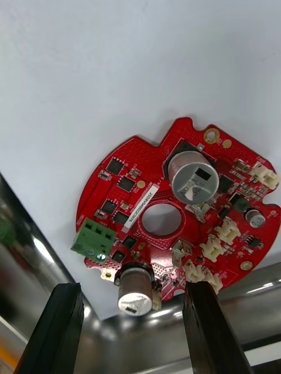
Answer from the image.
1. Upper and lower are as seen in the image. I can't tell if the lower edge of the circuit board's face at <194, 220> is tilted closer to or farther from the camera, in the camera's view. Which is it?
Farther from the camera
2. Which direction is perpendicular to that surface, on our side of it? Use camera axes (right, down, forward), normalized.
(-0.02, 0.42, -0.91)
